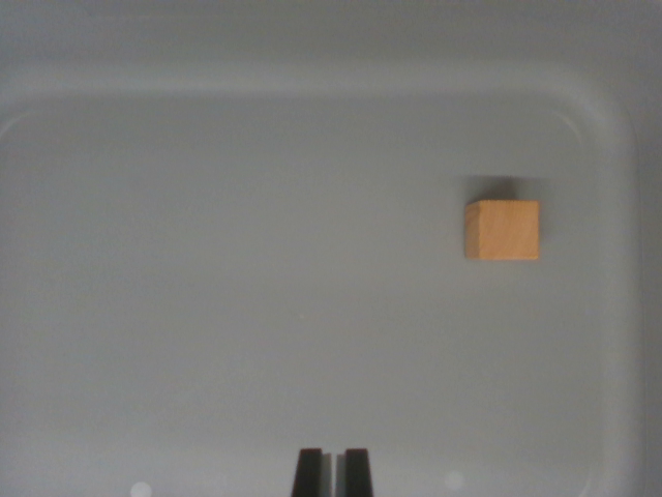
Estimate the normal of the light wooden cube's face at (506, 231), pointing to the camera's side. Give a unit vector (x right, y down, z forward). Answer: [0.03, 0.00, -1.00]
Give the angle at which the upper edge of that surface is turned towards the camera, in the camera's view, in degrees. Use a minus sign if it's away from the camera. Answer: -1
